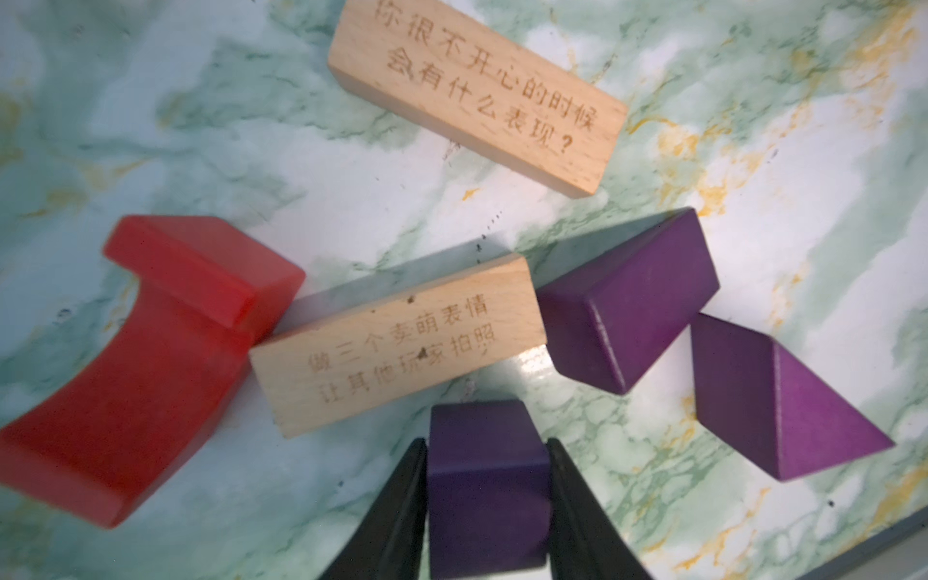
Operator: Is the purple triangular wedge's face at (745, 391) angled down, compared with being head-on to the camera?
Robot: yep
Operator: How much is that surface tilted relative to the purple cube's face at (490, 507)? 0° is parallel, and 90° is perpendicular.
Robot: 84 degrees
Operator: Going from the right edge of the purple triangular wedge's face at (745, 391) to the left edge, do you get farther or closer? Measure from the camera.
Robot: farther
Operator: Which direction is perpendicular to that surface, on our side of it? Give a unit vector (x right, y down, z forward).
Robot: (-0.96, 0.19, -0.19)
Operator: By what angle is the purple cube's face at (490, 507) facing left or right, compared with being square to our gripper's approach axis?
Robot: right by 10 degrees
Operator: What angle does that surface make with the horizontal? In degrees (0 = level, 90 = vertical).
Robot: 4 degrees
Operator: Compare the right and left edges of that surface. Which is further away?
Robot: the right edge
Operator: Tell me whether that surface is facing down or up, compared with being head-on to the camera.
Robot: down
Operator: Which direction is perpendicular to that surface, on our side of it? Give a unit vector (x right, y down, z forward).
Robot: (0.11, 0.11, -0.99)
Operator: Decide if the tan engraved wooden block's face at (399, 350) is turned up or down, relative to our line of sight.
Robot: down
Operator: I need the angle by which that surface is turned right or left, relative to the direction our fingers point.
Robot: right by 9 degrees
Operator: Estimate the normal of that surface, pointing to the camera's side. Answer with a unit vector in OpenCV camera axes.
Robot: (0.11, 0.18, -0.98)
